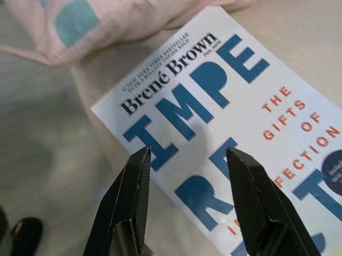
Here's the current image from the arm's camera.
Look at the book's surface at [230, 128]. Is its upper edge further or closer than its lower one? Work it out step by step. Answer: Normal (right, down, forward): (-0.12, -0.23, -0.97)
Result: further
